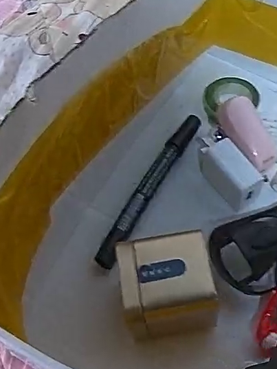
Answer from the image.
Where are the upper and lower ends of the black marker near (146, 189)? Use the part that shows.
(197, 116) and (100, 265)
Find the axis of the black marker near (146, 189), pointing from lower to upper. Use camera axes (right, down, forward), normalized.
[0.52, -0.73, 0.45]
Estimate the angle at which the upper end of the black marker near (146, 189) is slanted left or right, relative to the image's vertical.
right by 33 degrees
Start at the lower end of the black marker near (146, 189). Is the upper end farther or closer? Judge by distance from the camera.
farther
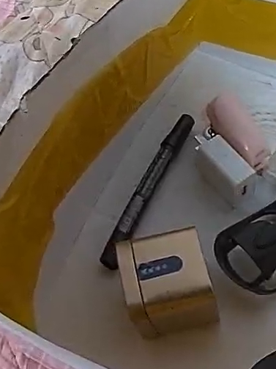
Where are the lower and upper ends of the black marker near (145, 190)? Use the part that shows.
(104, 266) and (191, 116)
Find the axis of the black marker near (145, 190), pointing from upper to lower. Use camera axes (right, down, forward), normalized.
[-0.50, 0.75, -0.43]
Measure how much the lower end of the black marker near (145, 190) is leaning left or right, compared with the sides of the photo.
left by 30 degrees
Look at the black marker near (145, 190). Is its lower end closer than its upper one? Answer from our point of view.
yep
